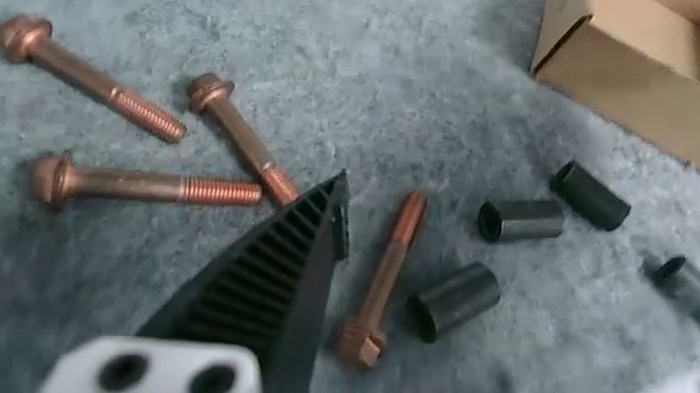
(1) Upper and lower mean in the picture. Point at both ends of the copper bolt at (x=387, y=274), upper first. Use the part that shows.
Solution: (x=418, y=192) and (x=353, y=364)
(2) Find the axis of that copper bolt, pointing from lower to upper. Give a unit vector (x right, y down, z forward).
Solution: (0.37, -0.72, 0.59)
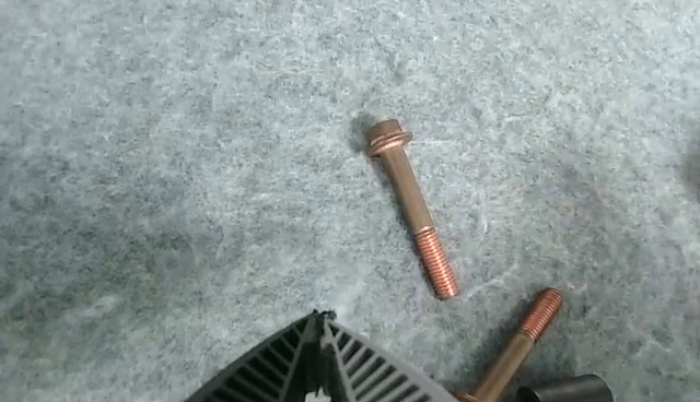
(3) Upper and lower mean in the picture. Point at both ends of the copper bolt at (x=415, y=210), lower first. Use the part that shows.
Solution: (x=450, y=297) and (x=379, y=122)
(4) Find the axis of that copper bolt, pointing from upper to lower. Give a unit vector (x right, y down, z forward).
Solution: (0.37, 0.92, -0.15)
